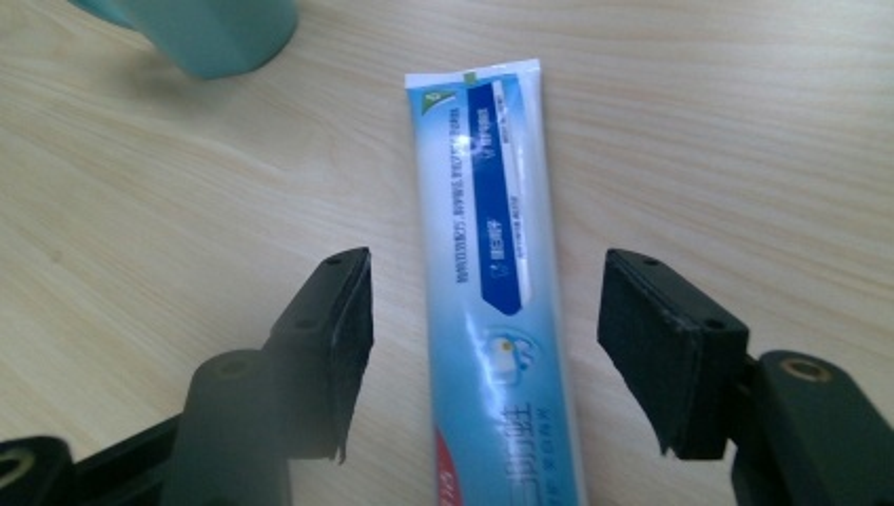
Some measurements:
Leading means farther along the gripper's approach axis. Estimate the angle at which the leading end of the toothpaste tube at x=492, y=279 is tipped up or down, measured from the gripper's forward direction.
40° up
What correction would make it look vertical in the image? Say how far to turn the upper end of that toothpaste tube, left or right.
turn it 5° right
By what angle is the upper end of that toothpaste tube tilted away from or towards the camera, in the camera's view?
36° away
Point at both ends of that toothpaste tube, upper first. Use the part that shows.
x=473, y=66 and x=512, y=505
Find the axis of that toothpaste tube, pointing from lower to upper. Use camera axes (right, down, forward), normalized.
(-0.02, -0.85, 0.53)
